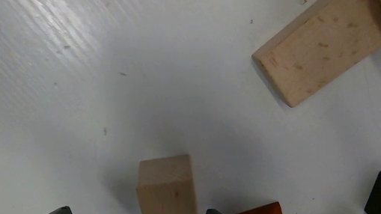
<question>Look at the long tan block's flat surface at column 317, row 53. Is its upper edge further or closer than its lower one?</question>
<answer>closer</answer>
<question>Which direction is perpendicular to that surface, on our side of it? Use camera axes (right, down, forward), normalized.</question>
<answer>(0.05, 0.28, -0.96)</answer>
